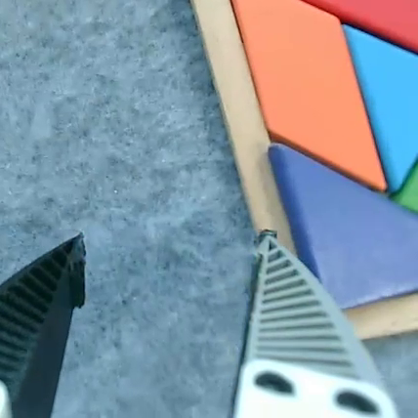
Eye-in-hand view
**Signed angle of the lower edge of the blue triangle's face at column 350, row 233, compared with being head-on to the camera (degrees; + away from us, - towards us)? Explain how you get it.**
Normal (right, down, forward): x=0.02, y=0.04, z=-1.00
Result: 5

